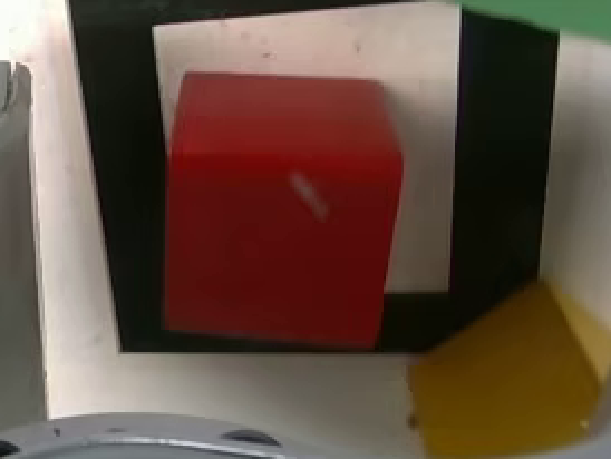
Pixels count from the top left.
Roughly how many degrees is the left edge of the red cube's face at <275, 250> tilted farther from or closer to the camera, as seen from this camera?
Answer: Closer to the camera by 1 deg.
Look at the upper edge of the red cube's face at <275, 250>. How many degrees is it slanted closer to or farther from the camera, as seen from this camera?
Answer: Closer to the camera by 32 deg.
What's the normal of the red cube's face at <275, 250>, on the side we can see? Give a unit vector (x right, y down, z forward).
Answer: x=0.05, y=0.50, z=-0.86
